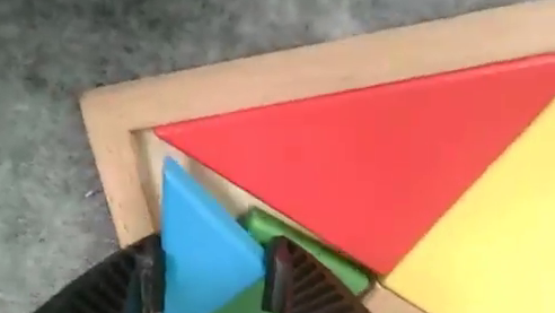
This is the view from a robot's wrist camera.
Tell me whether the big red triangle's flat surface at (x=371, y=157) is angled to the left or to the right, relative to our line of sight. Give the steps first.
Normal (right, down, forward): x=0.21, y=0.41, z=-0.89
Result: to the right
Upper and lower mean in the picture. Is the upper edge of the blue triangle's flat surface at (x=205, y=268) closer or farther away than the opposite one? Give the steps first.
Normal (right, down, forward): x=-0.01, y=0.32, z=-0.95
Result: closer
